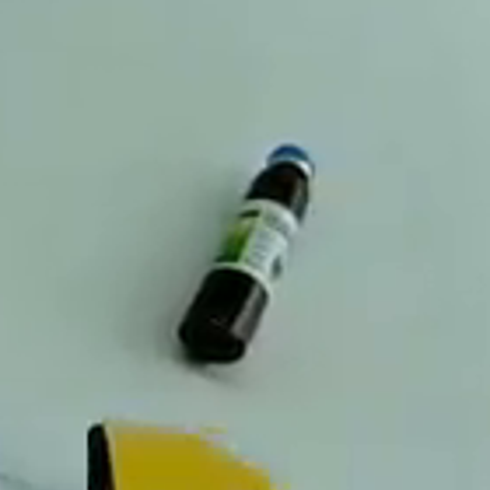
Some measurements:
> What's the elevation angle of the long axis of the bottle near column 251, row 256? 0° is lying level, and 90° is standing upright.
1 degree.
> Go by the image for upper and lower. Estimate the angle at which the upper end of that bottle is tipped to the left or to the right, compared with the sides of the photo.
To the right by 25 degrees.
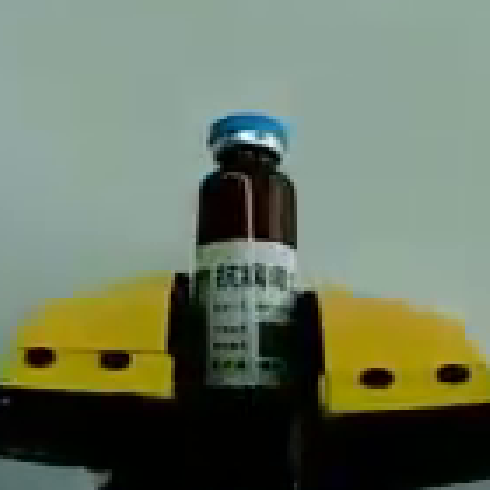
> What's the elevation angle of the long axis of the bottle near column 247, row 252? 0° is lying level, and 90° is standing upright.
2 degrees.
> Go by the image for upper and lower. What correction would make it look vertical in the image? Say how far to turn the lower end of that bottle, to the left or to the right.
0 degrees.
